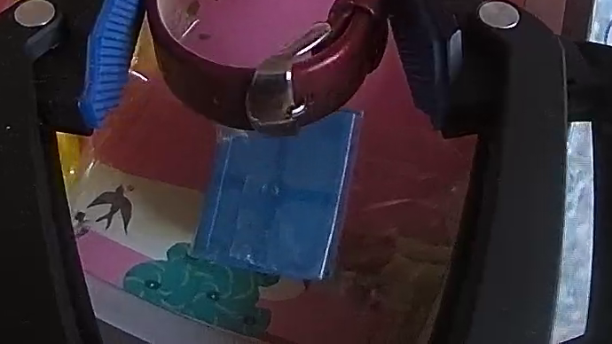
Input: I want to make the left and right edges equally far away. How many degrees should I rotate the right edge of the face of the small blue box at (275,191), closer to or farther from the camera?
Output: turn it farther from the camera by 5 degrees
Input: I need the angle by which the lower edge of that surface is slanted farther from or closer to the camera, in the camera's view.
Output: farther by 5 degrees
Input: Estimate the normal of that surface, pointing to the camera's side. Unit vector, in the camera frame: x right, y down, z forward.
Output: [-0.04, 0.05, -1.00]
